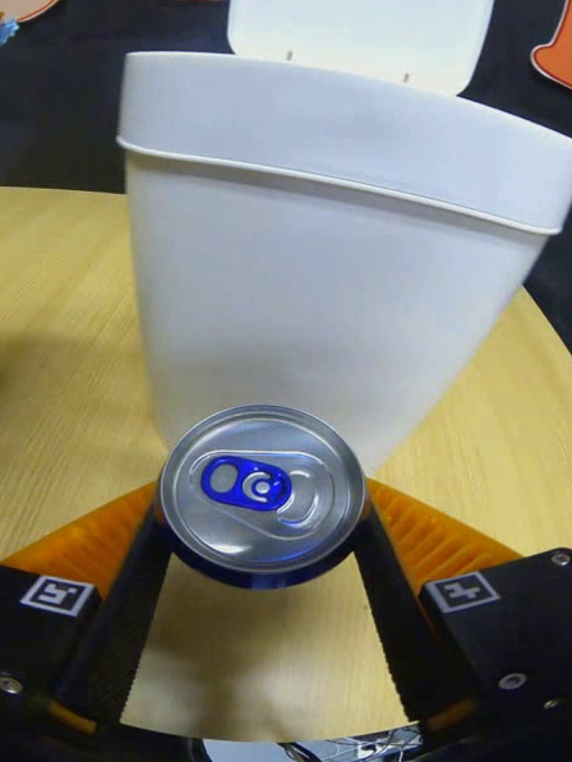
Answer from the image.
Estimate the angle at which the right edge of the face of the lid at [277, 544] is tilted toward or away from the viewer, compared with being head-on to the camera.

4° away

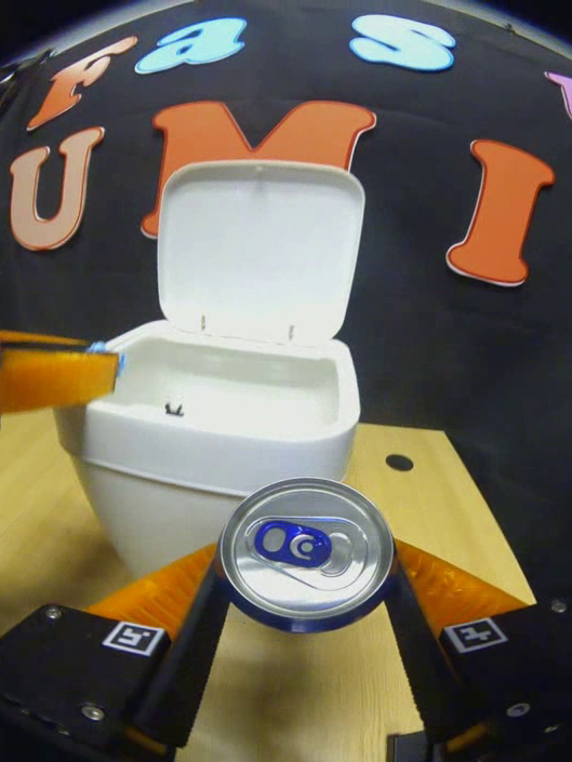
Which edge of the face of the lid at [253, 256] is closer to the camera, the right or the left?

right

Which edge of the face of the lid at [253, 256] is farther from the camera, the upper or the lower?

lower

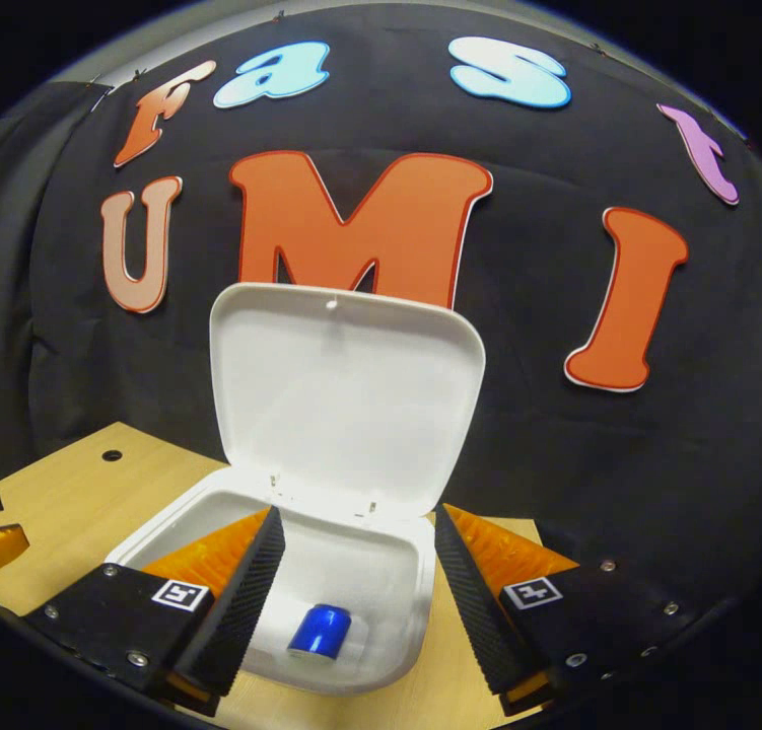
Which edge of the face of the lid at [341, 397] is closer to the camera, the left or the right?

right

